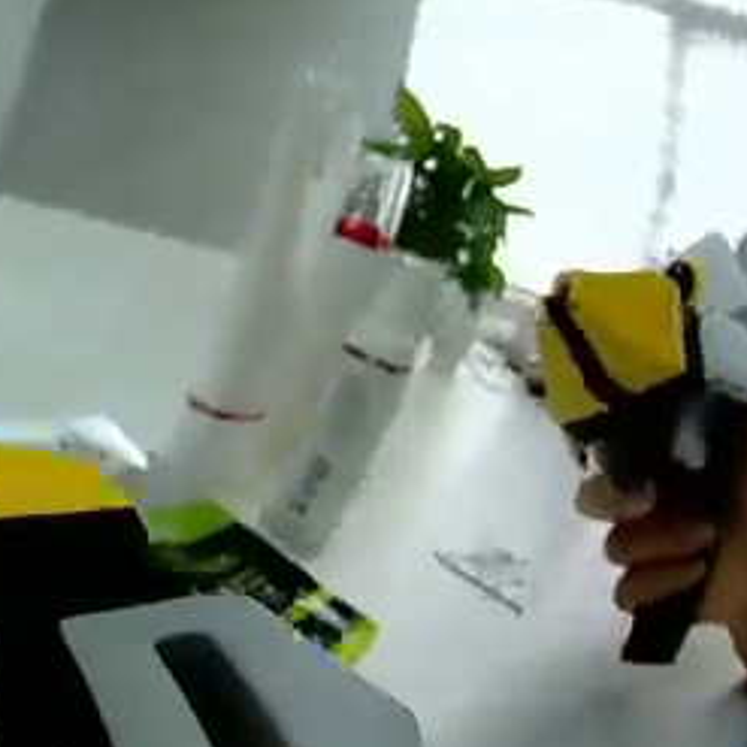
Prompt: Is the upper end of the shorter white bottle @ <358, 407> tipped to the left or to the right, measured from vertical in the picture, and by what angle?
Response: right by 26°

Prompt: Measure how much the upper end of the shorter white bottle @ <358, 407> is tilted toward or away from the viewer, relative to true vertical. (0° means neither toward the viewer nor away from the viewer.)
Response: away by 4°

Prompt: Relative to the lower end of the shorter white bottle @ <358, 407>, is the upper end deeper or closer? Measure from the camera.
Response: closer

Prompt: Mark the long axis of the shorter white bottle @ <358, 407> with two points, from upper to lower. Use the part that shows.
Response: <419, 259> and <280, 546>

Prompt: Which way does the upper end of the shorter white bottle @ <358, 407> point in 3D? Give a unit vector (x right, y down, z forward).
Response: x=0.40, y=-0.91, z=-0.10

